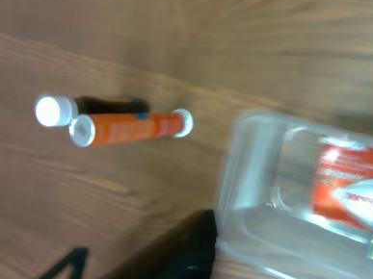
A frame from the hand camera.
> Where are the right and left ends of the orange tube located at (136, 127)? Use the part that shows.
(192, 123) and (69, 132)
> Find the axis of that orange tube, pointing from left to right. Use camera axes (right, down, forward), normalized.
x=0.59, y=-0.09, z=0.80
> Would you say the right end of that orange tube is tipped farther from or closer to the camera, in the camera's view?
Farther from the camera
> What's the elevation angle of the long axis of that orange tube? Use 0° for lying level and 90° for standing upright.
90°
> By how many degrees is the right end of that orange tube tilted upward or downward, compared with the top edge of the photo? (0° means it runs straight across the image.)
Upward by 4°
